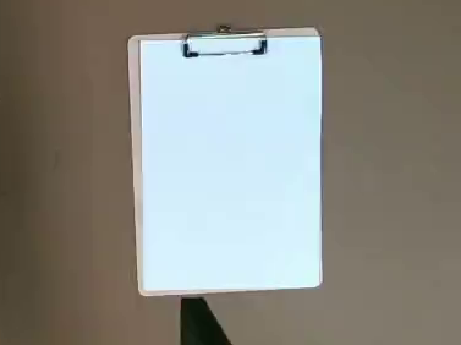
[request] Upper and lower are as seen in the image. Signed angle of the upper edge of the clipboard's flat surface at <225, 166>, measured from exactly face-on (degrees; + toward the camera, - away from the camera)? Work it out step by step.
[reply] Normal (right, down, forward): x=0.32, y=0.13, z=-0.94
Result: 7
